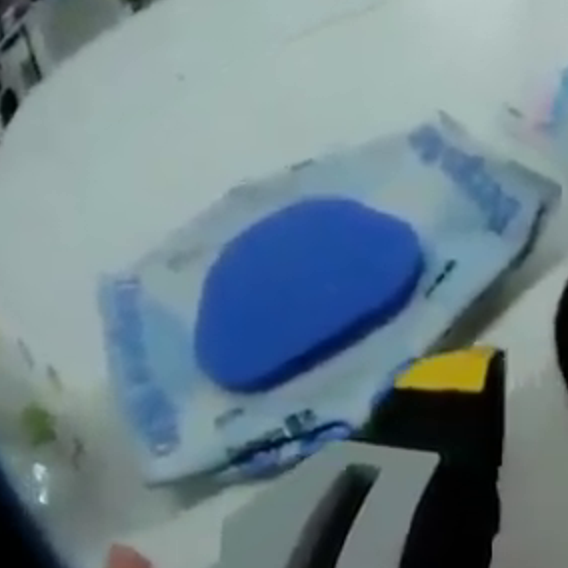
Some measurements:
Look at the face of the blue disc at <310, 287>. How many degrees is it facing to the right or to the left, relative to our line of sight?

left by 23 degrees

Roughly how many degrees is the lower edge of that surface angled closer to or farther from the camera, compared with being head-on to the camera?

closer by 34 degrees

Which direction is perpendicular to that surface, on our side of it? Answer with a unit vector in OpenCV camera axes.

[-0.38, -0.53, -0.76]

